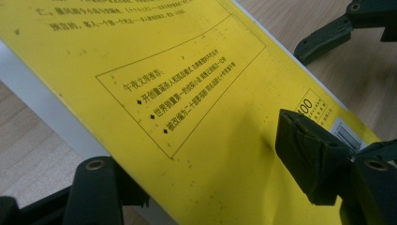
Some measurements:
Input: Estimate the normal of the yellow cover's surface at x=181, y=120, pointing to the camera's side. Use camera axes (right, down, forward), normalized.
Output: x=0.46, y=-0.43, z=-0.78
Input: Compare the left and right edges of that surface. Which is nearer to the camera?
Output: Left
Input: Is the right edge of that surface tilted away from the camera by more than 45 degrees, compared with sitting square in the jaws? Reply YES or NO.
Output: NO
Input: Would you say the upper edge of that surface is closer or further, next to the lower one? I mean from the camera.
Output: Further
